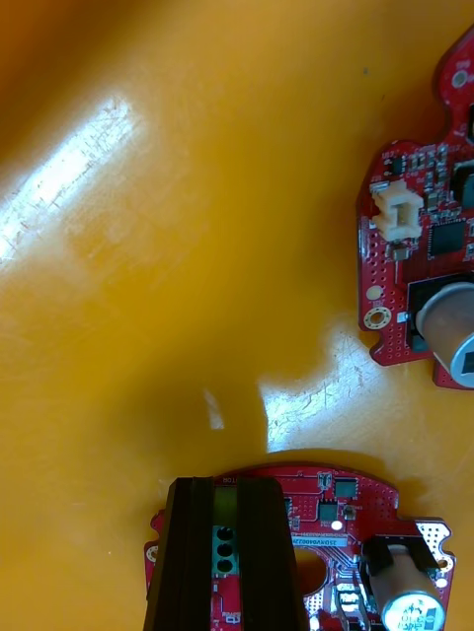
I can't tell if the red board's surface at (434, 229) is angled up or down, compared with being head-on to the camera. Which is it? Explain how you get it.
Normal (right, down, forward): (0.06, 0.55, -0.84)
Result: down

